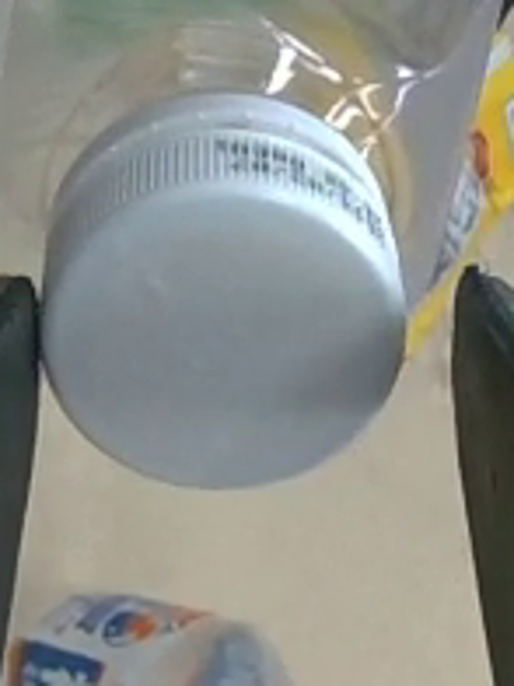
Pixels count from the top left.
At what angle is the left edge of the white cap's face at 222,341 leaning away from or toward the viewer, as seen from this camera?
1° toward
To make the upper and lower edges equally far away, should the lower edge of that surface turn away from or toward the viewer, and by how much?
turn it 32° toward the viewer
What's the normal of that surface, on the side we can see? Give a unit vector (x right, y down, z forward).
[0.04, 0.54, -0.84]
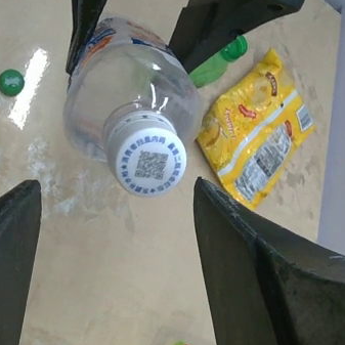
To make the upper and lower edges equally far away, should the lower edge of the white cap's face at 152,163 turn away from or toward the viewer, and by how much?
turn it 24° toward the viewer
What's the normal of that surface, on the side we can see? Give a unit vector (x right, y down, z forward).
[0.26, 0.41, -0.87]
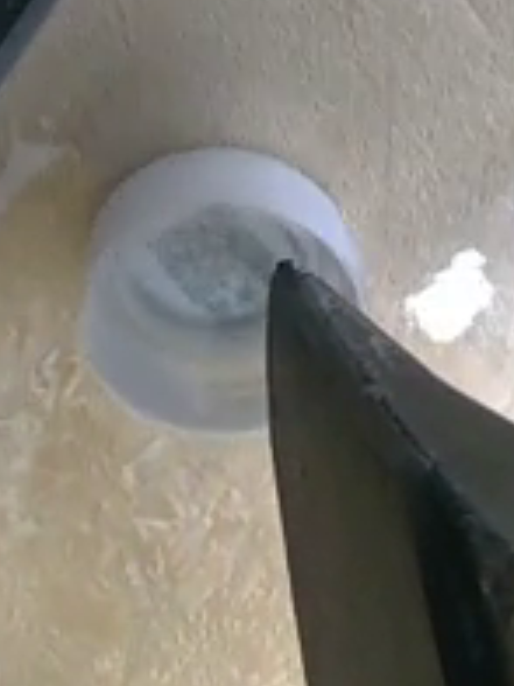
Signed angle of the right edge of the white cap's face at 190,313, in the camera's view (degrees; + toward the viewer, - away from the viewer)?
4
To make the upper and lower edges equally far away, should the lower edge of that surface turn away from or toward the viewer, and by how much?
turn it 40° toward the viewer
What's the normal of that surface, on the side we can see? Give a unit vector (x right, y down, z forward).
[-0.01, 0.66, -0.75]
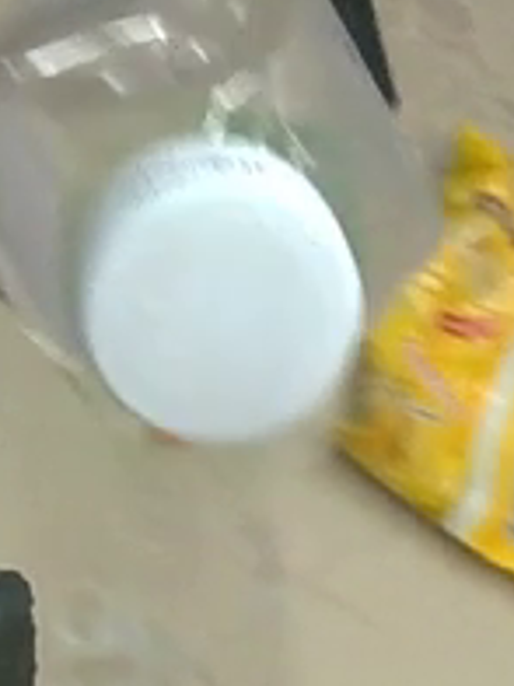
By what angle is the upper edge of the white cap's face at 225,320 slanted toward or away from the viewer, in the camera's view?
20° toward
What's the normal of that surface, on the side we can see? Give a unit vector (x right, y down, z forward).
[0.13, 0.36, -0.93]
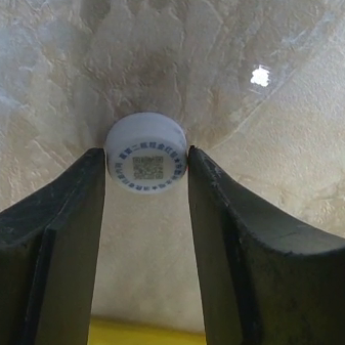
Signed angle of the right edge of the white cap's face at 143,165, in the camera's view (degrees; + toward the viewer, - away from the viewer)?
-3
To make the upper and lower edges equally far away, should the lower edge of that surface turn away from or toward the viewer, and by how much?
turn it 40° toward the viewer
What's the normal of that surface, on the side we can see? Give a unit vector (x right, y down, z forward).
[0.10, 0.66, -0.75]
